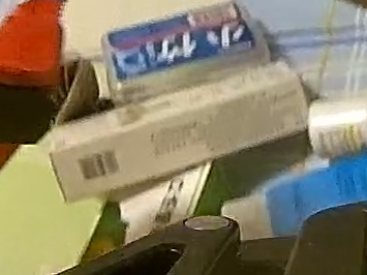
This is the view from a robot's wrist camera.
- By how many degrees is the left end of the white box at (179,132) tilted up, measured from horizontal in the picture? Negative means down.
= -18
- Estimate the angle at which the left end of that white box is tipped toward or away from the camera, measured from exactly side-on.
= 0 deg
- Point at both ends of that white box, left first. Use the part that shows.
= (55,173) and (305,91)
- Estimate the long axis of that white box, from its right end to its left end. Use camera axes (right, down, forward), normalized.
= (-0.95, 0.32, -0.01)
